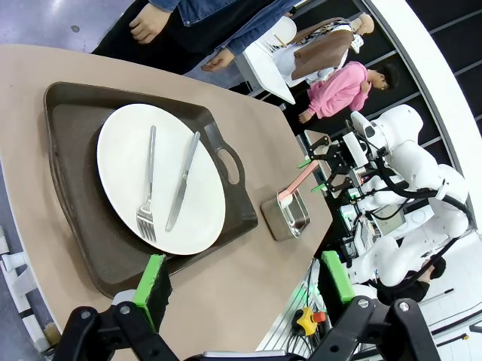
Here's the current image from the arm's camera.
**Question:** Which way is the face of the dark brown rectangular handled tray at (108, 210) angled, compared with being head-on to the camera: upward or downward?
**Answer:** up

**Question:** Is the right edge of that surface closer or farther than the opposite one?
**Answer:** farther

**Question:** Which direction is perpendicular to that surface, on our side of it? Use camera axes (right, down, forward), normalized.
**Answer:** [0.78, -0.38, -0.49]

